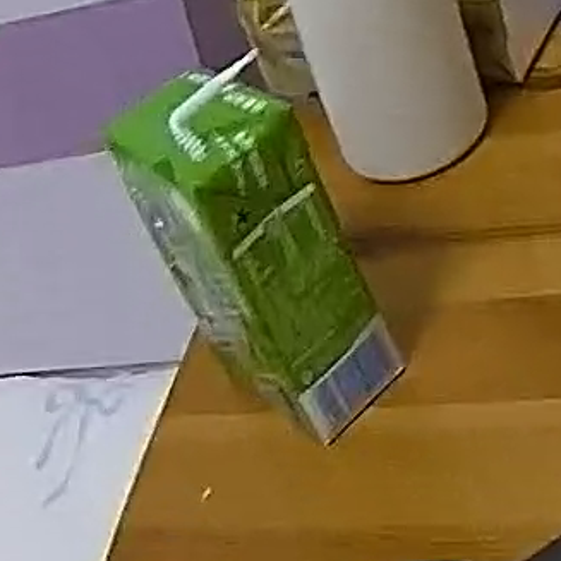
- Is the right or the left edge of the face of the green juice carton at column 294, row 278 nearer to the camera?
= the left edge
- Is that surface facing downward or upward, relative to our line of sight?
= downward
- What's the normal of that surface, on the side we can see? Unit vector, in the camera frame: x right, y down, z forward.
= x=0.55, y=0.30, z=-0.78
